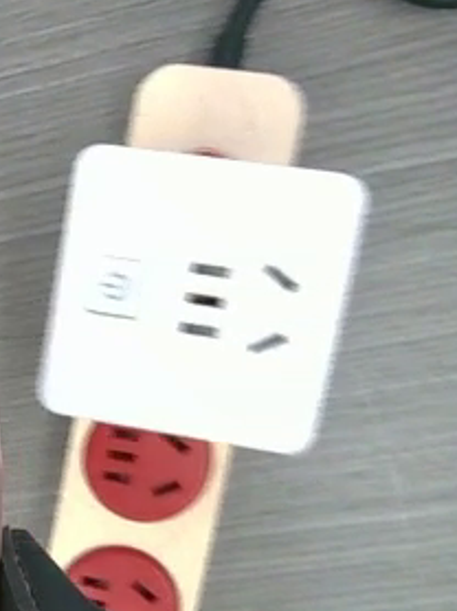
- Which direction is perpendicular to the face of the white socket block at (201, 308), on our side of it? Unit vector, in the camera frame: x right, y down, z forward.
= [0.12, -0.05, -0.99]
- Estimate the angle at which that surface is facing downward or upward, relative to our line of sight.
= upward by 3°
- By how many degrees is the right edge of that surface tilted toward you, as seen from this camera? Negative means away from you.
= -5
